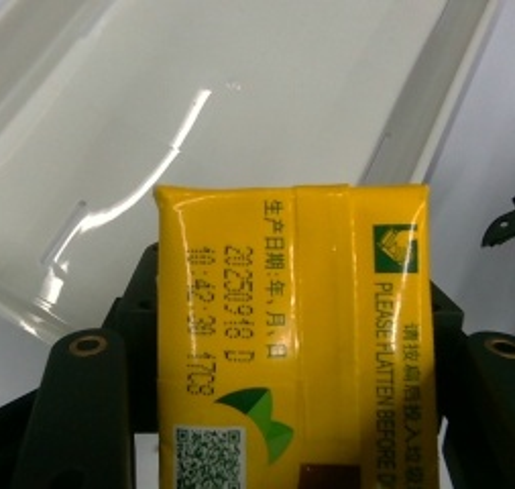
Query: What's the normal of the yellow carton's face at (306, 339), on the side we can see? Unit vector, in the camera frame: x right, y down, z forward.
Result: (0.04, -0.10, -0.99)
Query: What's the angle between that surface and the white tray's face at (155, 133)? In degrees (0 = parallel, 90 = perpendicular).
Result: 12 degrees
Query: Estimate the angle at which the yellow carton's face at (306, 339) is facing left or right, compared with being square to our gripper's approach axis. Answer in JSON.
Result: {"direction": "left", "degrees": 1}
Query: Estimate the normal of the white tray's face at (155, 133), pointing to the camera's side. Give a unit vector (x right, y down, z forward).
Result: (0.15, -0.28, -0.95)
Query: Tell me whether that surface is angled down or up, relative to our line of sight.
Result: up
